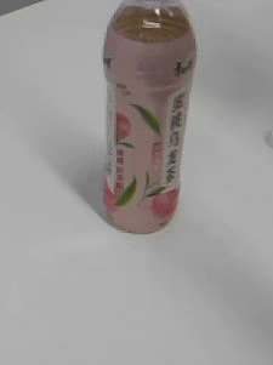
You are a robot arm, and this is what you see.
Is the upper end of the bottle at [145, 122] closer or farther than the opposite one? Closer.
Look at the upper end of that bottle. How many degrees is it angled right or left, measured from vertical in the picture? Right by 4 deg.
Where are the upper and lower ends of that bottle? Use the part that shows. [154, 0] and [137, 233]
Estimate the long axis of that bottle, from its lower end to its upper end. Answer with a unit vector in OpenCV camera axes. (0.04, -0.80, -0.60)
